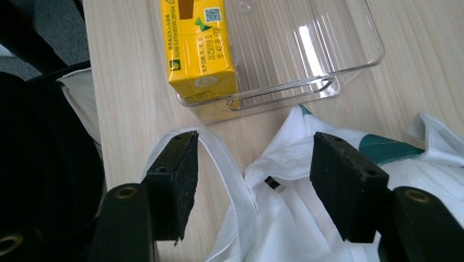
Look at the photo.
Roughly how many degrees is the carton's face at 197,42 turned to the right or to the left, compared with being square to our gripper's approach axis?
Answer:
to the left by 6°
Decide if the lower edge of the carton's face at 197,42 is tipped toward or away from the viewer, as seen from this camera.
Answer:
toward the viewer
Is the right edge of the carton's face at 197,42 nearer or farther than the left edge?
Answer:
nearer
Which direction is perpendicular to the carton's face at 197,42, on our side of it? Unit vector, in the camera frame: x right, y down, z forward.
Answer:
x=-0.08, y=-0.15, z=-0.98
